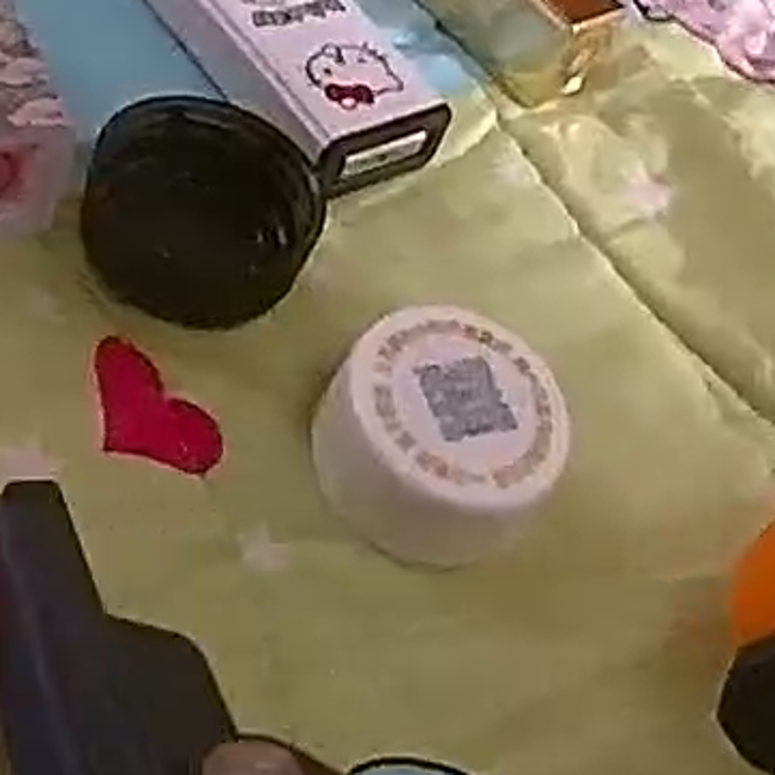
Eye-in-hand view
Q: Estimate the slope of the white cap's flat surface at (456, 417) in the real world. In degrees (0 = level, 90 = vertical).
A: 4°.
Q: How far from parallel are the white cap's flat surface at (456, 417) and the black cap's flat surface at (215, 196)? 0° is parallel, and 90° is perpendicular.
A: 10°.
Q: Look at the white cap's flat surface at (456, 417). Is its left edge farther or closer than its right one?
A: Closer.
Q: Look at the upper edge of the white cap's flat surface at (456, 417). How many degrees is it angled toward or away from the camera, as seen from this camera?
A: Away from the camera by 36°.
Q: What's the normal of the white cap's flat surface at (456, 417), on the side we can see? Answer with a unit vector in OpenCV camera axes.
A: x=0.36, y=-0.56, z=-0.75
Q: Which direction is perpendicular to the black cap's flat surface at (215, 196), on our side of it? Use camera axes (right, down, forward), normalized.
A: x=0.45, y=-0.42, z=-0.79
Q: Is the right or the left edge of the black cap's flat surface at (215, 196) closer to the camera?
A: The left edge.
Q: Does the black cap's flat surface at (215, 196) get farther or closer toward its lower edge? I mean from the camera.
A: Closer.
